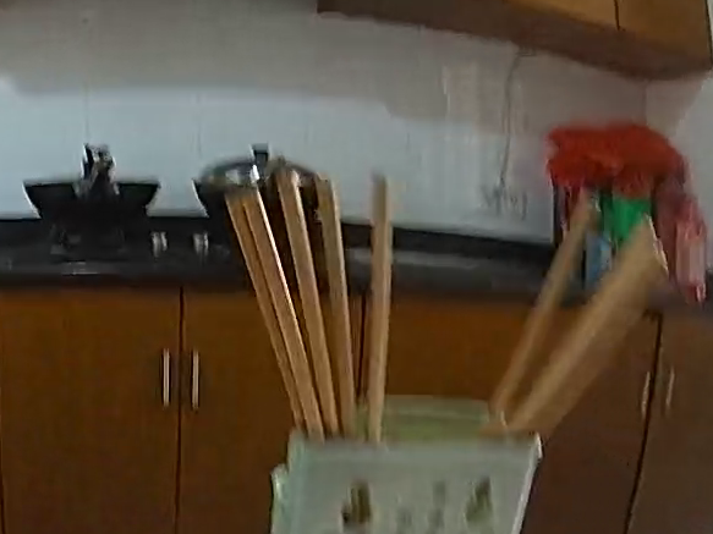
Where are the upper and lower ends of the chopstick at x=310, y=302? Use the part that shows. x=284, y=169 and x=330, y=436
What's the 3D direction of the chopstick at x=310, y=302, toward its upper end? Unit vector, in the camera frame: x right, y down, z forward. x=-0.12, y=-0.93, z=-0.34
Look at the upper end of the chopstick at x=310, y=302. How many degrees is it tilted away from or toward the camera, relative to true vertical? toward by 16°
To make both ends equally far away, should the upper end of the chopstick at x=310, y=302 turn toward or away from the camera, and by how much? turn it away from the camera by 23°
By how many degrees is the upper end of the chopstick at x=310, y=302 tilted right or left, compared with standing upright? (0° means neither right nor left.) left by 12°
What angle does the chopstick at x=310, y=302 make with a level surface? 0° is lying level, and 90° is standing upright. 70°
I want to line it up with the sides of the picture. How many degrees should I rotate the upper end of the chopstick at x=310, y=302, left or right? turn it right by 10°
